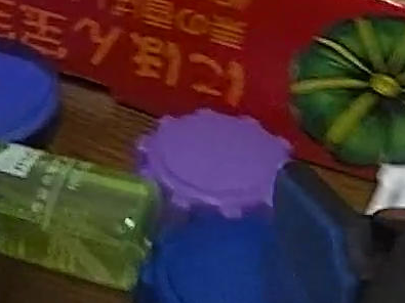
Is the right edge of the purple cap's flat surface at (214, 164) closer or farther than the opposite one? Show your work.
Normal (right, down, forward): [0.10, -0.77, -0.63]
Result: Farther.
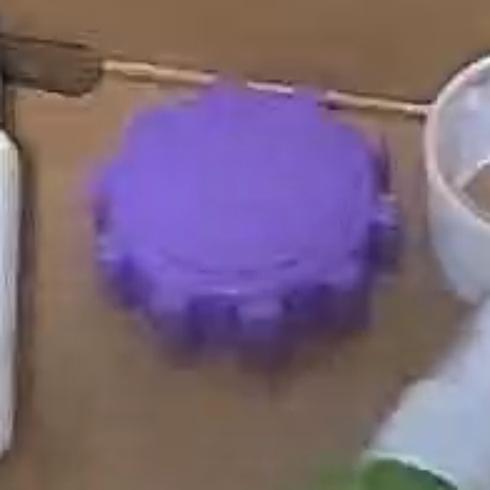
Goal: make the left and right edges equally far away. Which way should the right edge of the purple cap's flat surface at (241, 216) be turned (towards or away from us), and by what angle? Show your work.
Normal (right, down, forward): [-0.08, -0.56, -0.83]
Result: Turn it away from us by 6 degrees.
